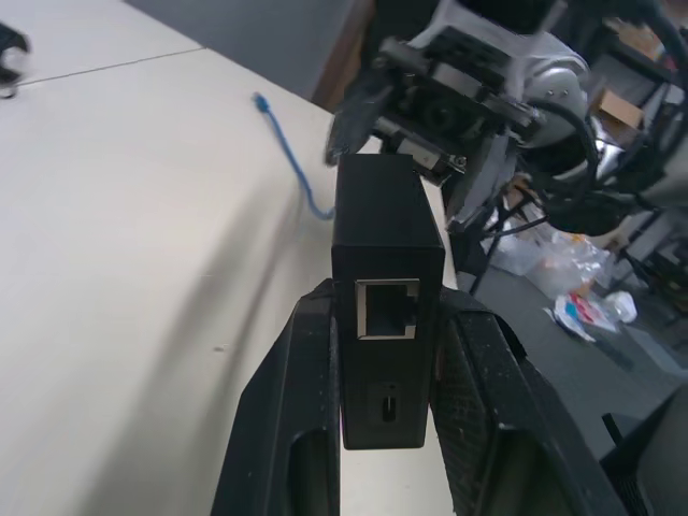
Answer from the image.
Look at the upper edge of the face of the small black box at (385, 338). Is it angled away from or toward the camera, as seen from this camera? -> toward the camera
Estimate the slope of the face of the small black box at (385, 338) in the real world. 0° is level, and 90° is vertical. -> 81 deg
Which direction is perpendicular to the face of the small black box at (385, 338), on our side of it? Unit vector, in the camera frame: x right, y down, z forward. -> x=-0.10, y=0.38, z=-0.92
